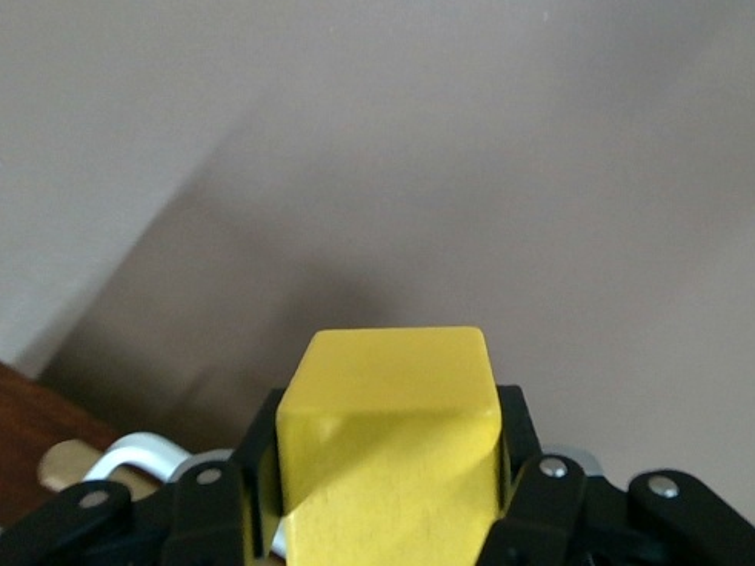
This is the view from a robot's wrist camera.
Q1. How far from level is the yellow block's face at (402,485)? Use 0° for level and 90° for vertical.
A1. 11°

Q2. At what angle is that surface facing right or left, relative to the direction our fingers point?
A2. 0°

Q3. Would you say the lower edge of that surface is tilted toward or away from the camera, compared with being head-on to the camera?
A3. away from the camera

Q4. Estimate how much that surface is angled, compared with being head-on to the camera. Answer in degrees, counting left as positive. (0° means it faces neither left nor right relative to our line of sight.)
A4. 3

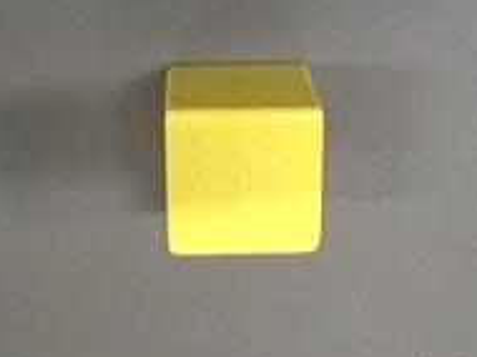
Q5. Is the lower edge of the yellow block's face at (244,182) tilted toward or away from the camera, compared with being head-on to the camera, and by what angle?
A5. 24° away from the camera

